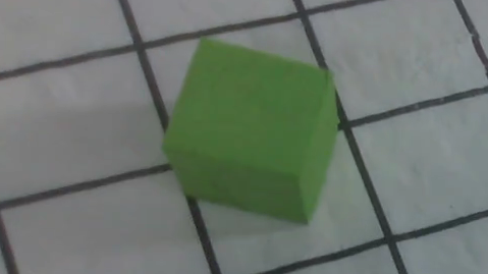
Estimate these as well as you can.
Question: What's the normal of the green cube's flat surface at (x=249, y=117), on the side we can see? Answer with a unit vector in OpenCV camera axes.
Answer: x=-0.08, y=-0.43, z=-0.90

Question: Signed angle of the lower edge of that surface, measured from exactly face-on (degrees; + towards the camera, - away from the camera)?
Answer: 27

